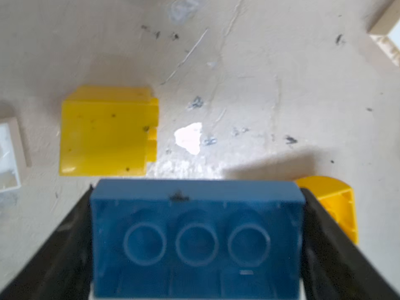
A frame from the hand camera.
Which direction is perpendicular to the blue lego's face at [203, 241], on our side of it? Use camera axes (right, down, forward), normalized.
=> (0.06, 0.35, -0.93)
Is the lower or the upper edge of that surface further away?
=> Lower.
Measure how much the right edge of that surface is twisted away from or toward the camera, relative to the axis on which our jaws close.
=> 2 degrees away.
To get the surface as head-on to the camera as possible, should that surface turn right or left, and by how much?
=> Turn it 5 degrees left.
